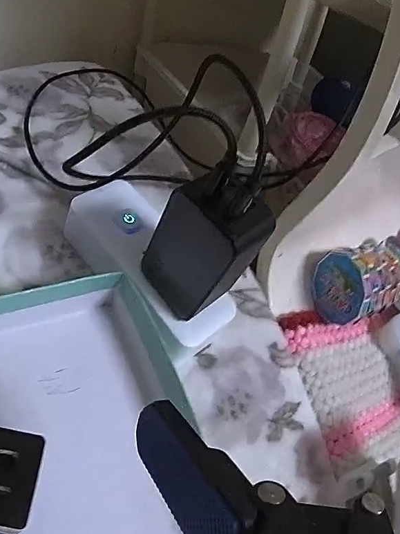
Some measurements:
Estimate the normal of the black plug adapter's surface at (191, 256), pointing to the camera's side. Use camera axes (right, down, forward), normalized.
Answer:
[-0.62, 0.44, -0.65]
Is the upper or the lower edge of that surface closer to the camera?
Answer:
upper
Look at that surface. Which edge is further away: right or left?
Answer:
left
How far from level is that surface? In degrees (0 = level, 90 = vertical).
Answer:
88°
